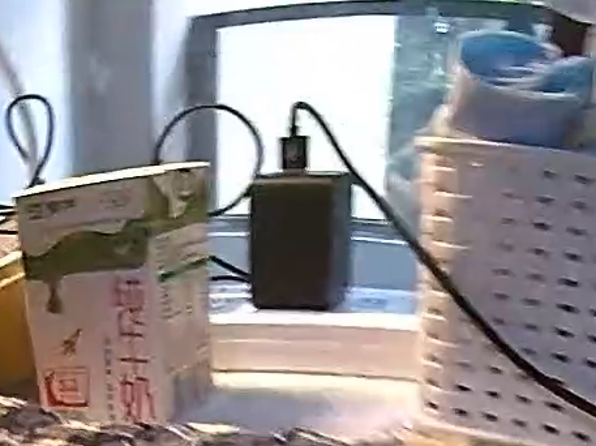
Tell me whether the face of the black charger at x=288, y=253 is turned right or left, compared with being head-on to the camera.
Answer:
Left.
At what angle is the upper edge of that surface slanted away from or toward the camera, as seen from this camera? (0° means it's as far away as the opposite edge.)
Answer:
Toward by 8 degrees.
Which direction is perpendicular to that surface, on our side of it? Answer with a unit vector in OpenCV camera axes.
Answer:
(-0.19, 0.10, -0.98)
